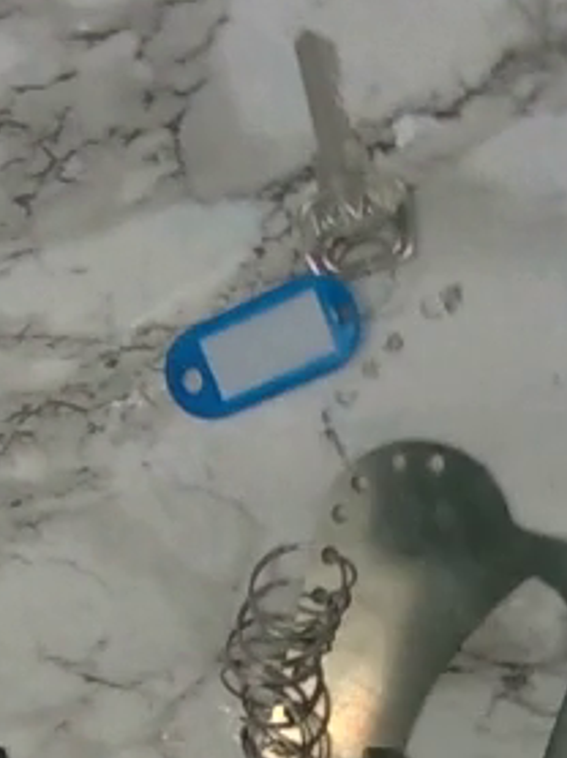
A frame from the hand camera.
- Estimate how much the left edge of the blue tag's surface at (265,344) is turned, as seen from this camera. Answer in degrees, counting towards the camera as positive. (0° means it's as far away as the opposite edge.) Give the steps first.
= Normal (right, down, forward): x=-0.28, y=0.09, z=-0.95
Result: -17
